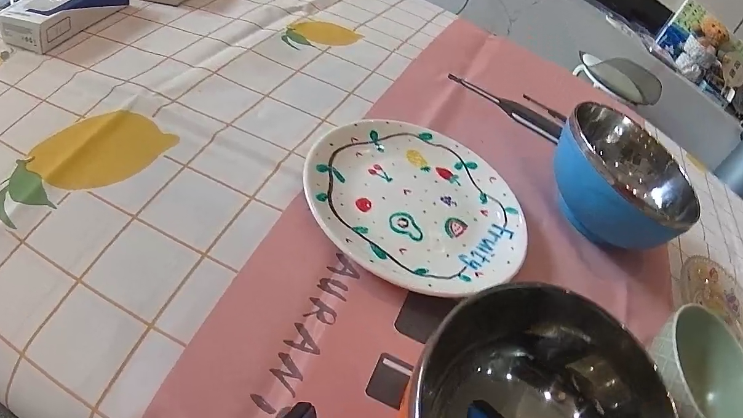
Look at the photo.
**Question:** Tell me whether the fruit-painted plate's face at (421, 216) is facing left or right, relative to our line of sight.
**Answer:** right

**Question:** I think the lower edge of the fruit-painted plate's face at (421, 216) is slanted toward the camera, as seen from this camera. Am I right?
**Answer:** yep

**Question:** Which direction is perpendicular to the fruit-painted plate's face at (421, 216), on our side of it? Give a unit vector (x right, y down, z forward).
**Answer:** [0.28, -0.68, -0.68]

